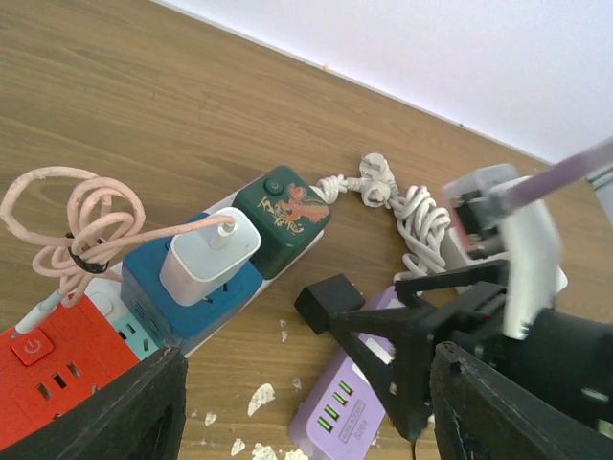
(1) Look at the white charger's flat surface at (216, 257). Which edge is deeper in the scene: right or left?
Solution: Right.
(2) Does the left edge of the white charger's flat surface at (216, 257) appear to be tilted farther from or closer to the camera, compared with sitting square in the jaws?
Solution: Closer.
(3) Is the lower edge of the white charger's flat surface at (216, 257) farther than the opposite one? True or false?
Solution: False.
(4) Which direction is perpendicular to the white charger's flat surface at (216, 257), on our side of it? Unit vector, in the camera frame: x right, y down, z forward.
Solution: (0.48, -0.38, -0.79)
